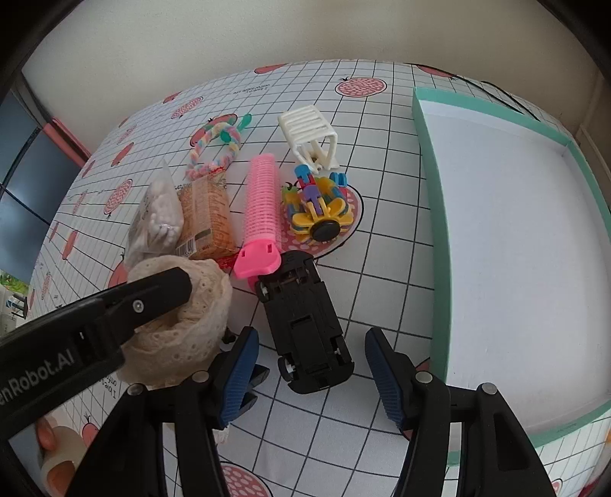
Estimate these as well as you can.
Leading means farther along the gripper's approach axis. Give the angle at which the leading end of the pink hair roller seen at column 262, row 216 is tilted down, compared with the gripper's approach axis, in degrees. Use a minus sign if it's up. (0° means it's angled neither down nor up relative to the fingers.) -51
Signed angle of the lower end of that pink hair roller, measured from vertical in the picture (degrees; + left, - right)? 3
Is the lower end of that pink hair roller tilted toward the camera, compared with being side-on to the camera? Yep.
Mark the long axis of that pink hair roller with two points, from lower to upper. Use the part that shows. column 260, row 279 and column 266, row 153
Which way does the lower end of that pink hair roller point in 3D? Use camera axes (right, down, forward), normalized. (0.06, 0.87, -0.49)
